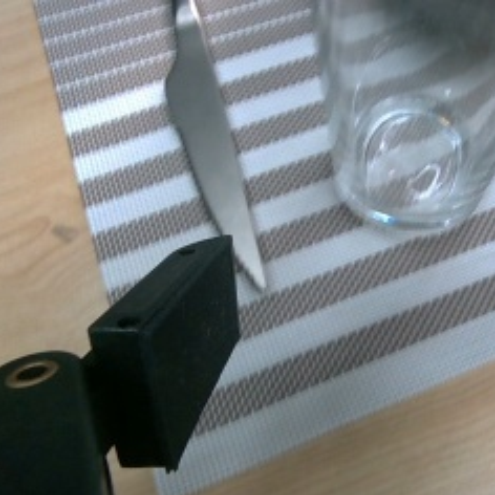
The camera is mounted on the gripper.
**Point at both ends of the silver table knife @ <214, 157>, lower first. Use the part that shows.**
<254, 291> and <169, 1>

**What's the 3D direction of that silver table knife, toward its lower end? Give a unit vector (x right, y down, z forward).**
x=0.26, y=0.88, z=-0.39

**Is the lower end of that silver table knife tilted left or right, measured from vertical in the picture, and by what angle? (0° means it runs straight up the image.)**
right by 16 degrees

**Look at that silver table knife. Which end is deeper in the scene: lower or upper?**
the upper end

